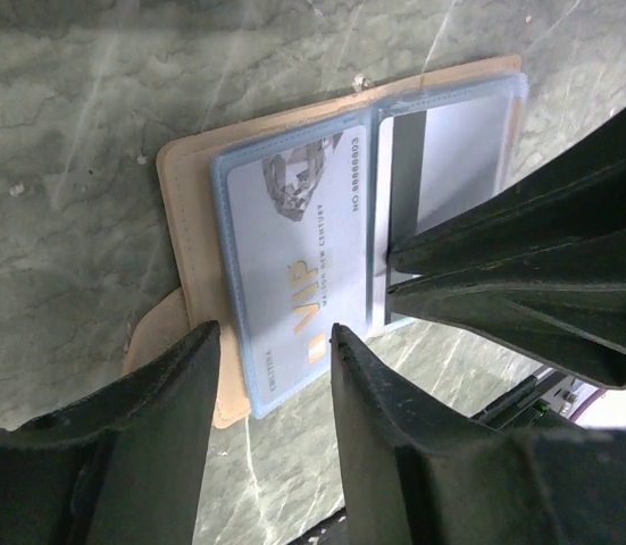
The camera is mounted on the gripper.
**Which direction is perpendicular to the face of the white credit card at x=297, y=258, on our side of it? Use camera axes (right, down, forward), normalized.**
x=0.67, y=0.37, z=-0.65

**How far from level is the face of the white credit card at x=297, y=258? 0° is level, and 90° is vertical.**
2°

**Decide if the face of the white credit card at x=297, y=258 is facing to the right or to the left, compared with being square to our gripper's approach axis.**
Right

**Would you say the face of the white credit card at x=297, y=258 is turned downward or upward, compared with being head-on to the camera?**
Down

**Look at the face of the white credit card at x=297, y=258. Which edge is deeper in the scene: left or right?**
The right edge

